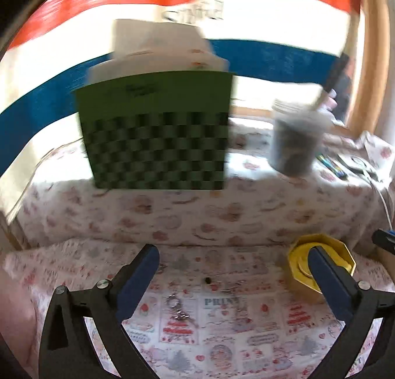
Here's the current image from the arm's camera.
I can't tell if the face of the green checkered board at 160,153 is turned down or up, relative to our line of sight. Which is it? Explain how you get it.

Normal (right, down, forward): [-0.03, 0.63, -0.78]
Result: Down.

